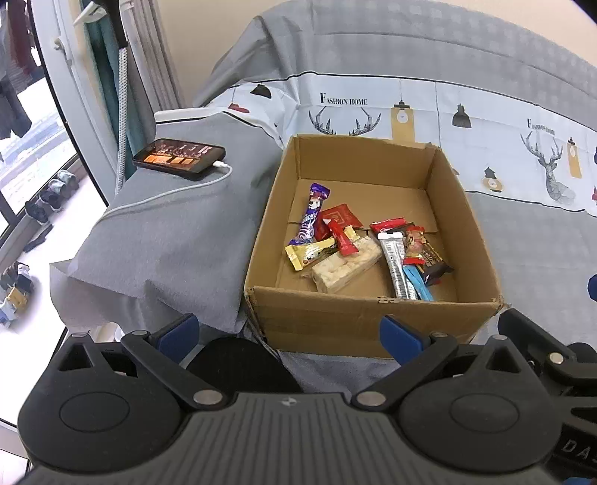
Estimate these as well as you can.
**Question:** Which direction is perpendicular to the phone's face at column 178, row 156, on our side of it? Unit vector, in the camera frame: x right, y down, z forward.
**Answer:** [0.01, -0.65, -0.76]

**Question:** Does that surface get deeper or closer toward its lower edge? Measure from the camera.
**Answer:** closer

